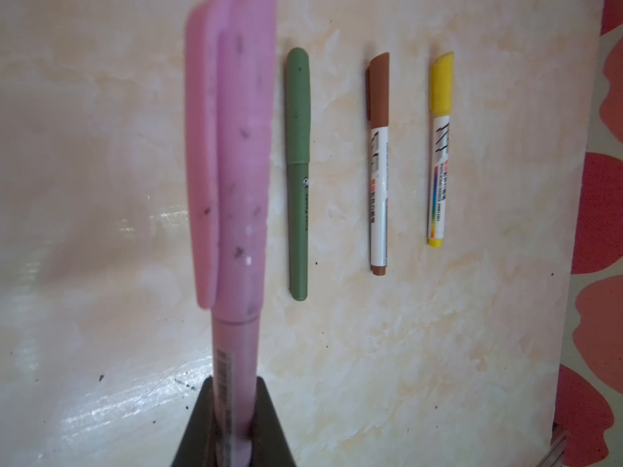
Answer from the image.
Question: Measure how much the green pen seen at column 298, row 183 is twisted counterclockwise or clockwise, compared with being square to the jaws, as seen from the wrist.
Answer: 3° CCW

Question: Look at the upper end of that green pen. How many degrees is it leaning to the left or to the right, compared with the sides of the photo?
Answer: 0°

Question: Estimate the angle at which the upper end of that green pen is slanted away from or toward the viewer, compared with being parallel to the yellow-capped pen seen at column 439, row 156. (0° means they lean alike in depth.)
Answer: 2° away

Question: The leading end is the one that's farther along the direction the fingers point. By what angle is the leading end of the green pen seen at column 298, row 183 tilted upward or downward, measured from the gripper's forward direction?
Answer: 74° up

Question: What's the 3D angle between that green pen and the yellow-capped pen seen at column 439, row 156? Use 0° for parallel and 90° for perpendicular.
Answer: 4°

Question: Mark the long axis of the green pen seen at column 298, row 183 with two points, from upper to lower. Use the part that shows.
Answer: column 297, row 47 and column 298, row 300

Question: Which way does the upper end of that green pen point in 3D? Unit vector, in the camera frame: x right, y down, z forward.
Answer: (0.00, -0.98, -0.18)

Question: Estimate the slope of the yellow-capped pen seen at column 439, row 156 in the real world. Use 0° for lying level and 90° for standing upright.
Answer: 1°

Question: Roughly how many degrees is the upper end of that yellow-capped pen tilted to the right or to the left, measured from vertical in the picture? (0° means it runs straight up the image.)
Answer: 1° right

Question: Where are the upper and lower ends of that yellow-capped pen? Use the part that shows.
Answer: column 441, row 54 and column 437, row 247

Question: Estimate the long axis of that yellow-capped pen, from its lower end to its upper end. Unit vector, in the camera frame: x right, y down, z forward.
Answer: (-0.06, -0.98, -0.21)

